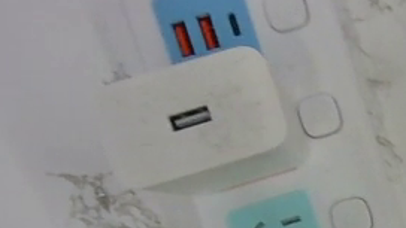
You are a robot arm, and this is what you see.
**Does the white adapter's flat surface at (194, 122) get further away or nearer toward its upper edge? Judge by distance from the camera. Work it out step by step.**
Normal (right, down, forward): x=-0.28, y=-0.17, z=-0.94
Result: further away

